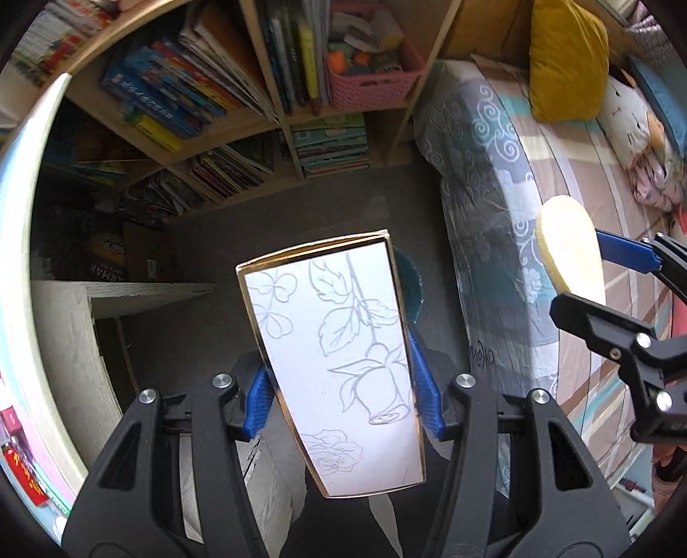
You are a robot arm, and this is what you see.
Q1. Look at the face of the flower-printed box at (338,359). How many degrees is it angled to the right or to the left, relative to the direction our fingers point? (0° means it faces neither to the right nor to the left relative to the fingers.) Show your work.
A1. Normal (right, down, forward): x=0.00, y=0.15, z=-0.99
Fingers: x=-0.01, y=-0.30, z=0.95
Result: 1° left

